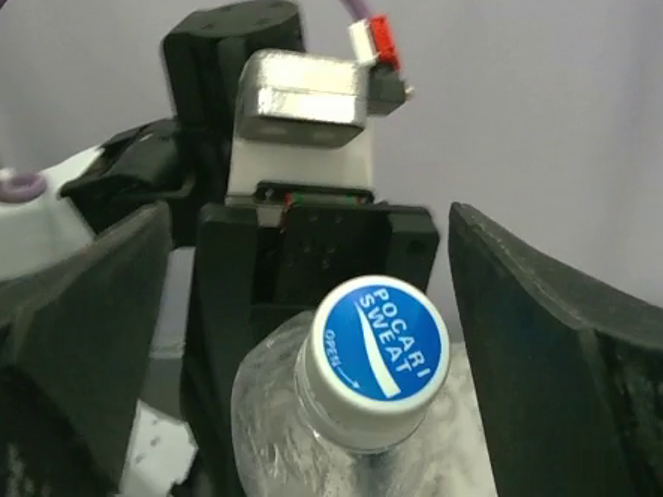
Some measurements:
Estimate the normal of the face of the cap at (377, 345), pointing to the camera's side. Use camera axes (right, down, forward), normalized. (0.11, -0.42, -0.90)
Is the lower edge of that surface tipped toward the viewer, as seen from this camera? Yes.
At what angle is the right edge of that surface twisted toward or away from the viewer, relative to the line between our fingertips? Away by 8 deg.
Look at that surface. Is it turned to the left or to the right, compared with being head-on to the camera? Right.
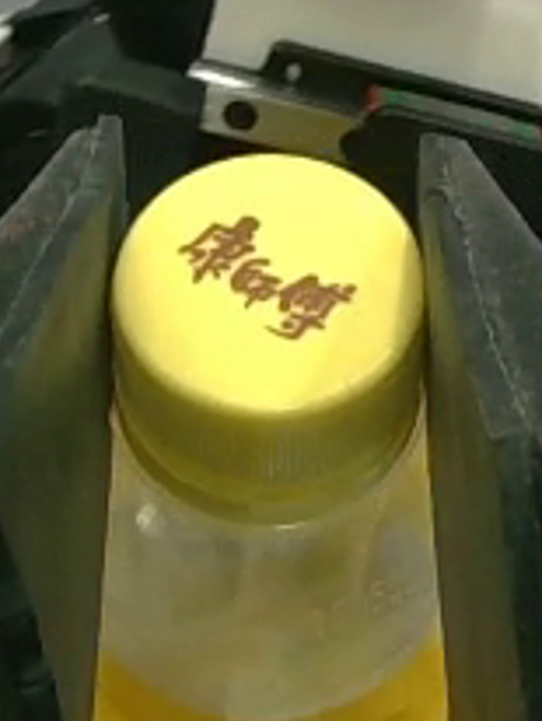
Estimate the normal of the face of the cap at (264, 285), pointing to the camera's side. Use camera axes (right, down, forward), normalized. (0.00, -0.58, -0.82)
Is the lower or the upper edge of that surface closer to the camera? Lower.
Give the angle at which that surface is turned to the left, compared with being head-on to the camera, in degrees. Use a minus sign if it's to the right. 0
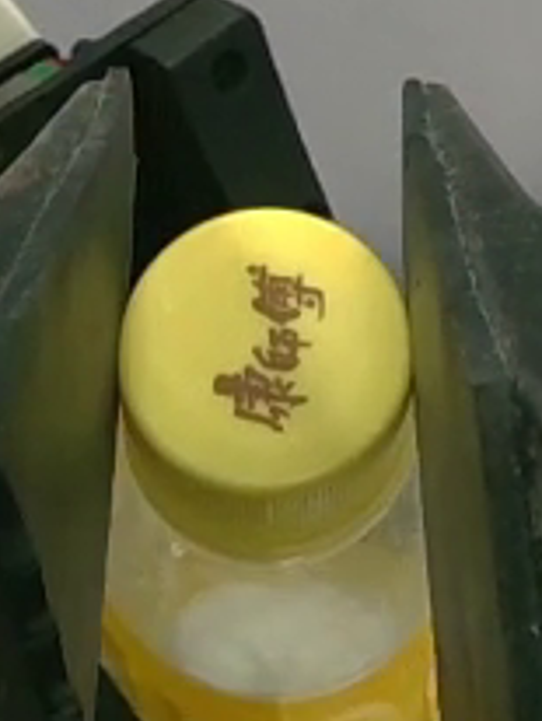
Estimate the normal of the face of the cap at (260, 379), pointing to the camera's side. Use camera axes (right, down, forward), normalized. (-0.03, -0.36, -0.93)
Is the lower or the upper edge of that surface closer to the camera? Lower.
